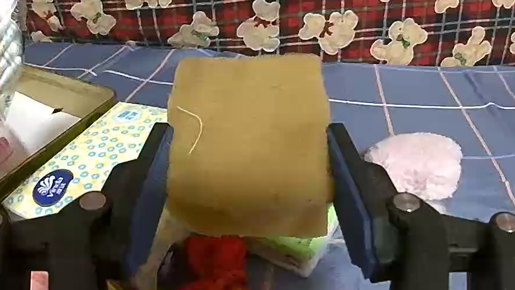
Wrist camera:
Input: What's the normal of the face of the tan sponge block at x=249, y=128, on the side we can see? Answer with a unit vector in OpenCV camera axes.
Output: x=-0.04, y=-0.52, z=-0.85
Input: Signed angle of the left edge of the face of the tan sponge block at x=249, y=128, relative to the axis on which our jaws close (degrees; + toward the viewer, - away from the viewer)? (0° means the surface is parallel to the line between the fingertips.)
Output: -4
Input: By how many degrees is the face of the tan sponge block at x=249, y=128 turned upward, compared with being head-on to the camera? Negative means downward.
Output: 34
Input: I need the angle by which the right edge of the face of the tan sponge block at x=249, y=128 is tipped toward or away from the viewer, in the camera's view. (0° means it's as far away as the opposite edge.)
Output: 4° toward the viewer.
